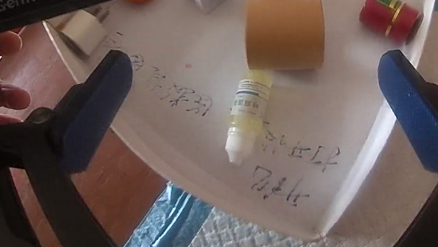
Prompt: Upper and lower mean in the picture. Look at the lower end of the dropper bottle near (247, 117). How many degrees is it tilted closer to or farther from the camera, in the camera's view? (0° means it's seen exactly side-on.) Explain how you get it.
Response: Ends: lower (235, 164); upper (258, 69)
Axis, upper to lower (right, down, forward): x=-0.26, y=0.96, z=-0.12
Result: closer by 10°

